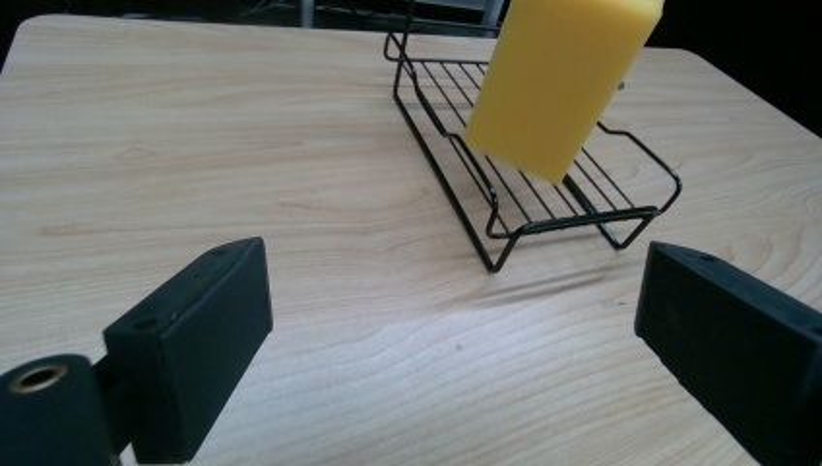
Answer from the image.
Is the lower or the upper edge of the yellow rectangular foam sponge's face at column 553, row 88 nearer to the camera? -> The upper edge.
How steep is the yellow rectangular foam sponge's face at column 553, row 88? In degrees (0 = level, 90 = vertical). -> 88 deg.
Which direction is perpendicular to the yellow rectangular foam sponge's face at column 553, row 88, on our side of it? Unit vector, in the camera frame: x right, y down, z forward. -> x=-0.37, y=0.61, z=-0.70
